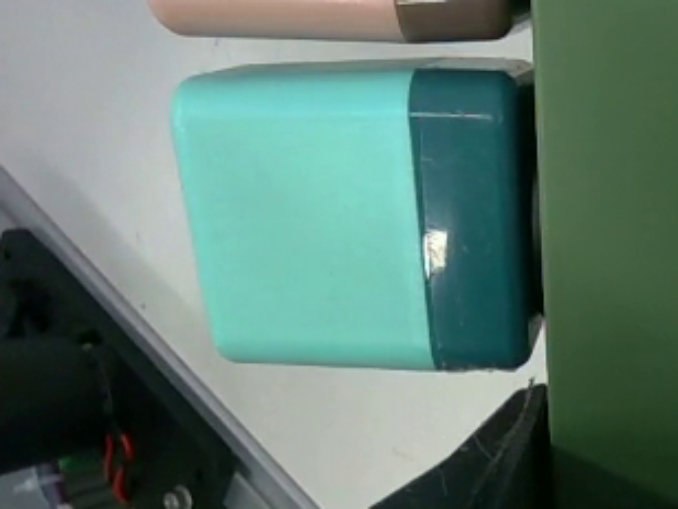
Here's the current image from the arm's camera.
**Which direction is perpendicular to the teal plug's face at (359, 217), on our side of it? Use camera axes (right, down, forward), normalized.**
(-0.42, 0.30, -0.86)

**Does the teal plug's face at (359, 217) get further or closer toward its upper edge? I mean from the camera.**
closer

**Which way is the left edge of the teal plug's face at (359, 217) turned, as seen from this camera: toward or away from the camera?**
away from the camera

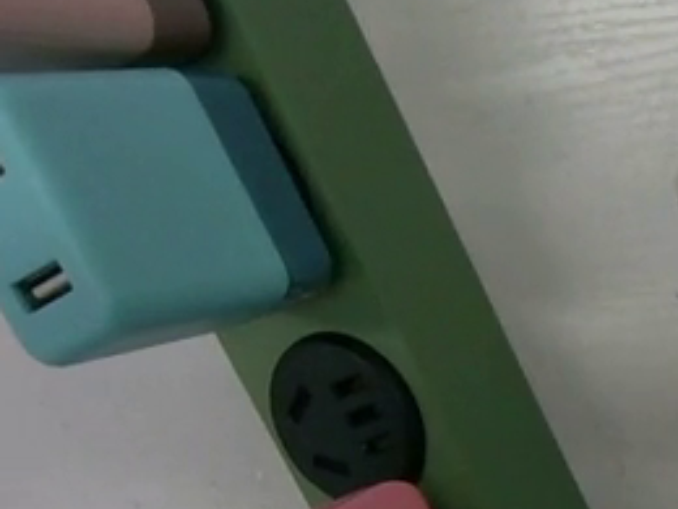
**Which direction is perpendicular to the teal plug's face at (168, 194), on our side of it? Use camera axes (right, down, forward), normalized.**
(0.61, -0.35, -0.72)

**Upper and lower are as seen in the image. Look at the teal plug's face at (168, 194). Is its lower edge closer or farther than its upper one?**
closer

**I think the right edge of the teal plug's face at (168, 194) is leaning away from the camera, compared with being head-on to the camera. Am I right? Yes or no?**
yes

